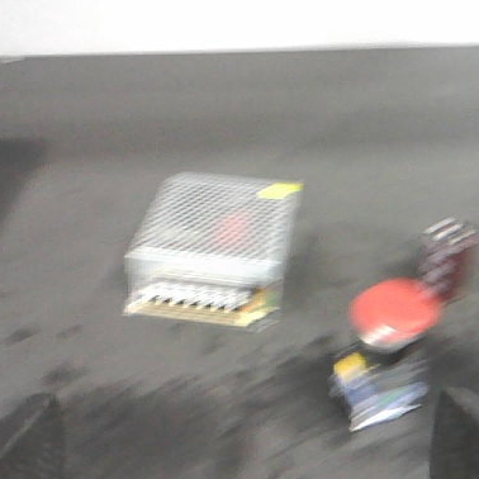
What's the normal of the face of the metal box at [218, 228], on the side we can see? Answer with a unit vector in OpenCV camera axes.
(0.03, -0.82, -0.58)
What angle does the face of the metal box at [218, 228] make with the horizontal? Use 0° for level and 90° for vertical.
1°
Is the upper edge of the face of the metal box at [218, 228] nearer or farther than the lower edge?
farther
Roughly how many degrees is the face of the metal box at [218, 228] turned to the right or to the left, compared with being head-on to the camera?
right by 1°
